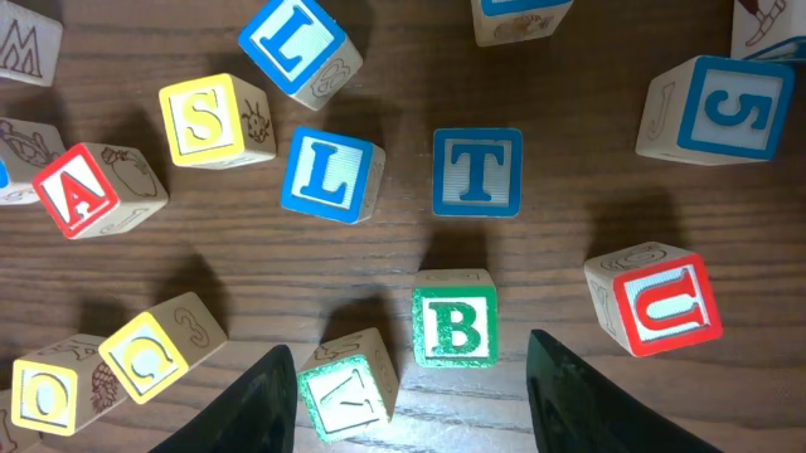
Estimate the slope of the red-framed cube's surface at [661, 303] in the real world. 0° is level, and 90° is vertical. 0°
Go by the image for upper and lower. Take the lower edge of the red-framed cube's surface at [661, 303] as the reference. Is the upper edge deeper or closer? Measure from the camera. closer
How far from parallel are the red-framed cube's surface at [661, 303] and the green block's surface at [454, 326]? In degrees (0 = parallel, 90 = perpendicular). 2°
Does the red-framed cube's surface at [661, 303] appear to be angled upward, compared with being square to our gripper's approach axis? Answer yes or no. yes
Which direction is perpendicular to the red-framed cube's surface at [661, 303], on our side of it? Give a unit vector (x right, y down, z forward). (-0.11, 0.09, -0.99)
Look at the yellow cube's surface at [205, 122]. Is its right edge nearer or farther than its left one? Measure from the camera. nearer
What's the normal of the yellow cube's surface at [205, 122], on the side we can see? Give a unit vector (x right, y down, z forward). (-0.11, 0.10, -0.99)
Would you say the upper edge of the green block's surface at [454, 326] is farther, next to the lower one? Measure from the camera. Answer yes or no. no
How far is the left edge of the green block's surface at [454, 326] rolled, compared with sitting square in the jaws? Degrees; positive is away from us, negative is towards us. 8
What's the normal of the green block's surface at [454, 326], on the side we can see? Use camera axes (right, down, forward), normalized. (-0.13, 0.10, -0.99)
